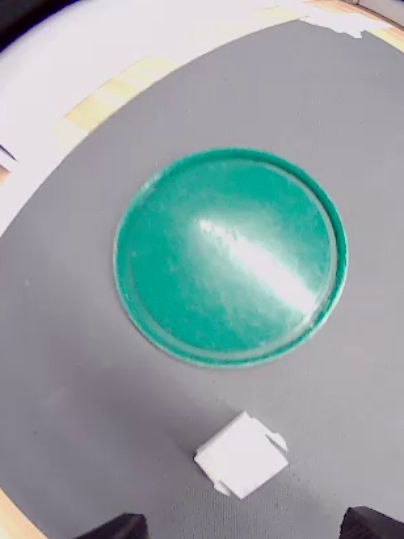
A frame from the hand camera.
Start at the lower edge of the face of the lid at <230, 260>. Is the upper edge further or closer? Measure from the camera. further
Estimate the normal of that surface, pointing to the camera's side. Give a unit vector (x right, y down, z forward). [-0.07, -0.21, -0.98]
